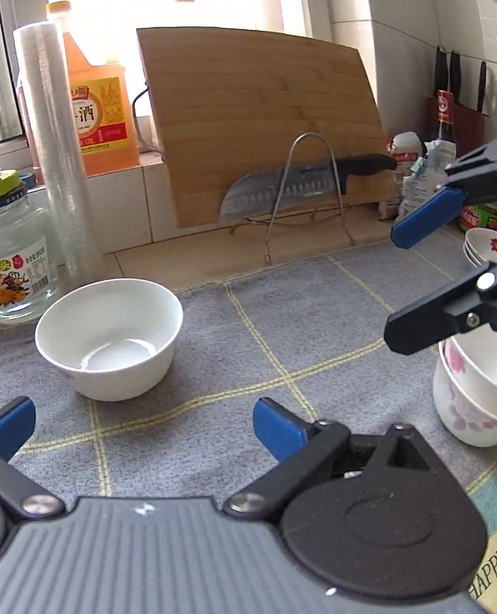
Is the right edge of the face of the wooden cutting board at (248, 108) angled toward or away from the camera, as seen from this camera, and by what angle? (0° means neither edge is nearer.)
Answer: away from the camera by 29 degrees
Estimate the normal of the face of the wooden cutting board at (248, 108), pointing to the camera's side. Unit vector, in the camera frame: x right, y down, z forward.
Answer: (0.45, 0.18, -0.88)
